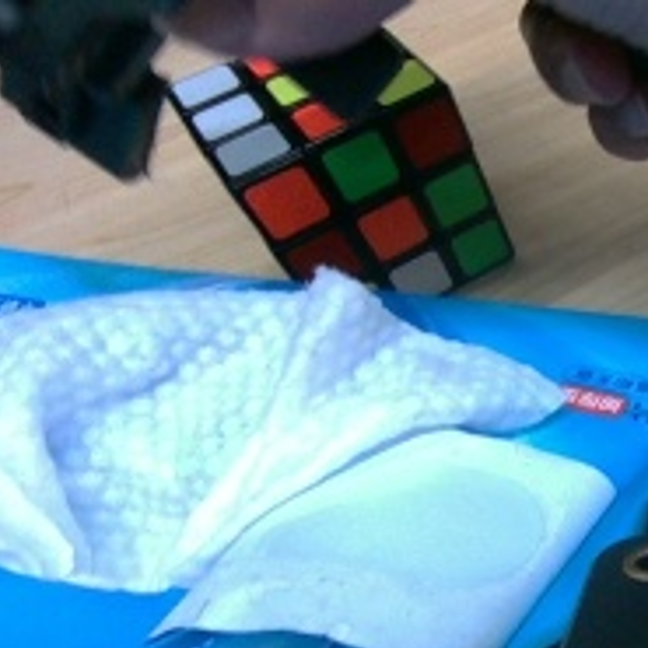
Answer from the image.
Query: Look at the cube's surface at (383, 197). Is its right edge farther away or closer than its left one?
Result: Farther away
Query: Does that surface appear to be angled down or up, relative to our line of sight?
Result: Down
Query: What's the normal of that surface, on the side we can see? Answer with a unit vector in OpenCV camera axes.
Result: (0.28, 0.53, -0.80)
